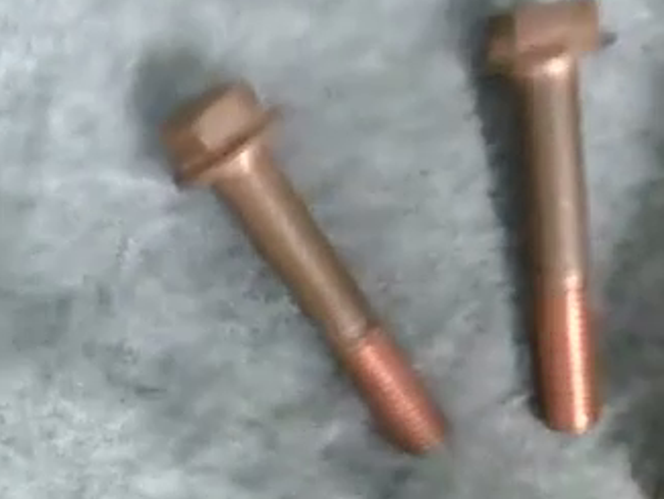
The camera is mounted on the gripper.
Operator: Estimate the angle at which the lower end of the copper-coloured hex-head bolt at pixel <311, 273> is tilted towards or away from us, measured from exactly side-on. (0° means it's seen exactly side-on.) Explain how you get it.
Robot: Ends: lower <433, 449>; upper <192, 101>
Axis, upper to lower (right, down, forward): x=0.54, y=0.81, z=0.23
Result: Away by 14 deg.
